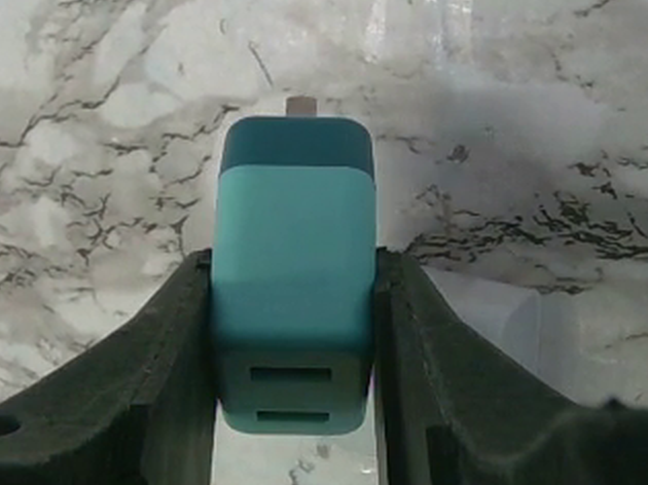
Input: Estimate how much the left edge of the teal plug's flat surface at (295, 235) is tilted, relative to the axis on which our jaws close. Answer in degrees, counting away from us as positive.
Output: -2
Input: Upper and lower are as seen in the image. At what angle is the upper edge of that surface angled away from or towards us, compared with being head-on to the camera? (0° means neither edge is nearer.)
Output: 32 degrees away
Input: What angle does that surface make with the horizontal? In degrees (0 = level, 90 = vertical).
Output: 56 degrees
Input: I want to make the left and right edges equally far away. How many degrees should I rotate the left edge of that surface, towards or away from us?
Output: turn it 2 degrees towards us
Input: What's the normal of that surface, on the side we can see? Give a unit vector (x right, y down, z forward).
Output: x=0.00, y=-0.52, z=-0.86
